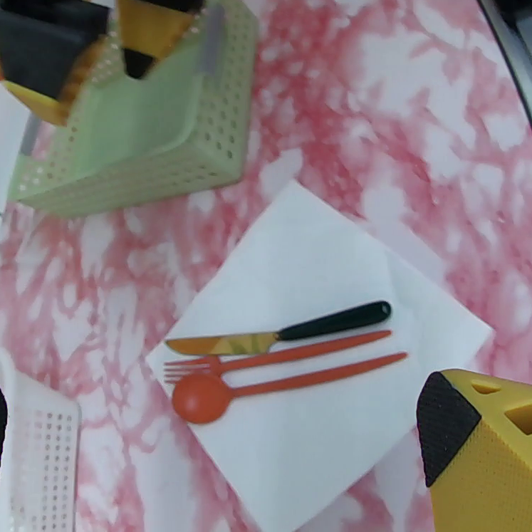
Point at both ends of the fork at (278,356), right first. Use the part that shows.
(391,333) and (163,371)
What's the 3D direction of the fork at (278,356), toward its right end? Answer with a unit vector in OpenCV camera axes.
(0.84, -0.24, -0.48)
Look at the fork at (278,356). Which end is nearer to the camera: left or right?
the right end
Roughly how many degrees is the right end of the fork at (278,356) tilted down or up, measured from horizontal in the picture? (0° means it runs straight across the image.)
10° up
